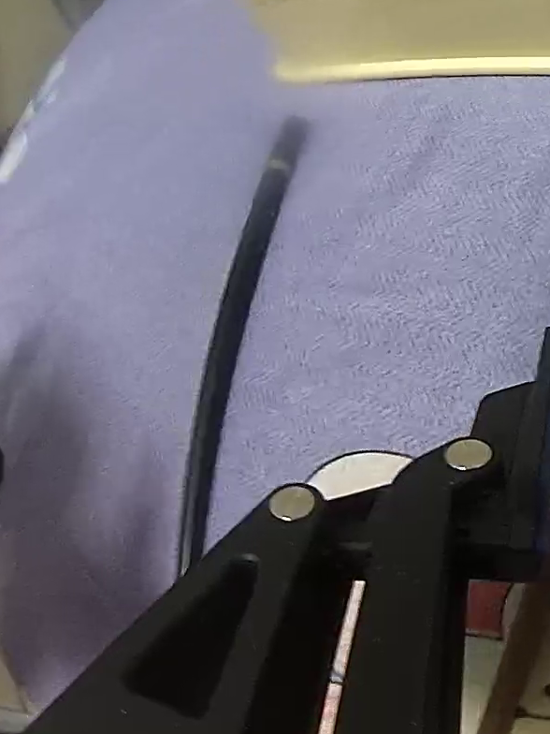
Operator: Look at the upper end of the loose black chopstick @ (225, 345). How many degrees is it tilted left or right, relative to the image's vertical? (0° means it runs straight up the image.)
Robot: 13° right
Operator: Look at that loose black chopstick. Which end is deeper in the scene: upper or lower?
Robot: the upper end
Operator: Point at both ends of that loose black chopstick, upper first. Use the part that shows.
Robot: (298, 118) and (189, 578)
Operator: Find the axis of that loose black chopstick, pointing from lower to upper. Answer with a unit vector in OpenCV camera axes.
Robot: [0.23, -0.95, 0.23]
